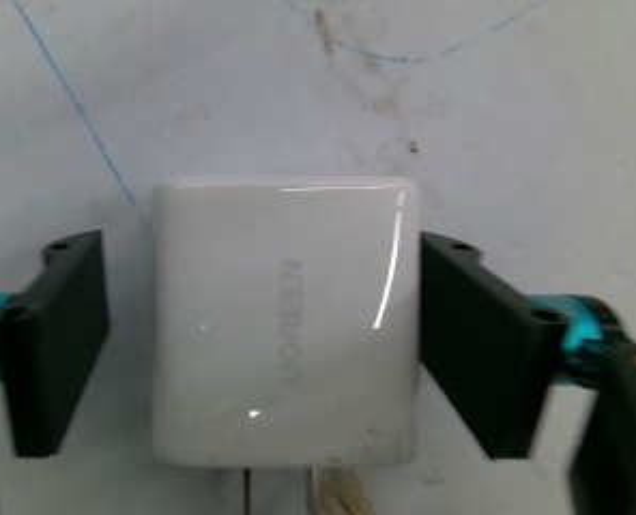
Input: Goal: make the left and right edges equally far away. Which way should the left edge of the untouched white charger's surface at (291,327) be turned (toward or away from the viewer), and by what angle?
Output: Turn it 8° away from the viewer
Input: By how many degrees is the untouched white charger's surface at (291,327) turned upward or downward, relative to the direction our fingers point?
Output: 20° up
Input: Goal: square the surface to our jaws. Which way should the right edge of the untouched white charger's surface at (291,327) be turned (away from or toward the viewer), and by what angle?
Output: Turn it 2° away from the viewer
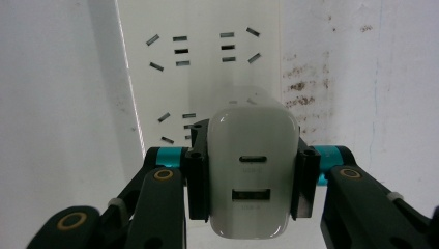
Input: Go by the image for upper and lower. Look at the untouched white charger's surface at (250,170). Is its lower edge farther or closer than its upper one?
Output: Farther
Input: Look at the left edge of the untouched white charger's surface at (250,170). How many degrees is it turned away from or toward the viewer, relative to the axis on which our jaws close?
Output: 1° toward
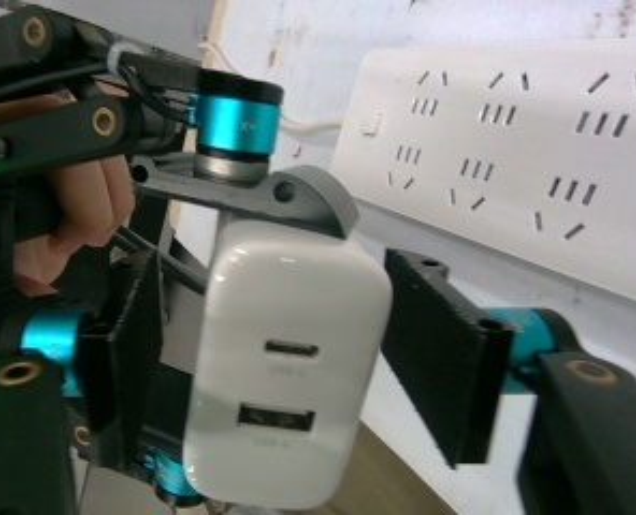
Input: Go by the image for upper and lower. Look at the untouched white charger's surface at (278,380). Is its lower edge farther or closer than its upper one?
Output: Farther
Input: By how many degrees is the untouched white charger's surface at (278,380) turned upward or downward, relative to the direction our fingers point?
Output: 0°
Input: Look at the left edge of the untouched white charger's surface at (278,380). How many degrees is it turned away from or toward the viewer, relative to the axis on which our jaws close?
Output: 5° away
